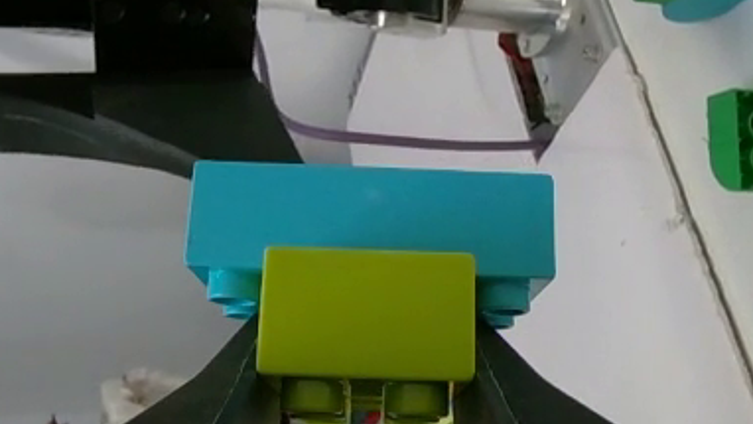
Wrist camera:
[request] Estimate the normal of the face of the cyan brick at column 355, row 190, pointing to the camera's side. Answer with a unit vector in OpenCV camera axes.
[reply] (0.00, -0.27, -0.96)
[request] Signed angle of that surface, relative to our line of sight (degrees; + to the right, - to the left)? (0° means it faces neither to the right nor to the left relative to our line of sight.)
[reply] -2
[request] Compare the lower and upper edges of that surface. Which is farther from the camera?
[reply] The upper edge.
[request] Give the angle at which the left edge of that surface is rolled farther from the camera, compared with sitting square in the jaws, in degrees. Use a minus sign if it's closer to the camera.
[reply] 0
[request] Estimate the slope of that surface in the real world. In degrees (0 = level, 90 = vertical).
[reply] 74 degrees.
